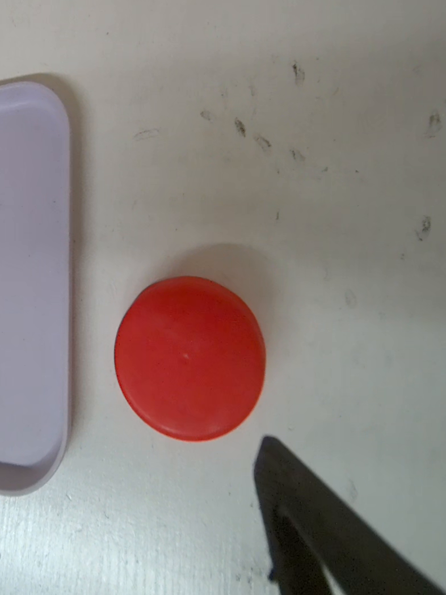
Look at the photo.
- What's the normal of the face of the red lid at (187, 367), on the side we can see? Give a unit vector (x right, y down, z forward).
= [0.10, -0.03, -0.99]
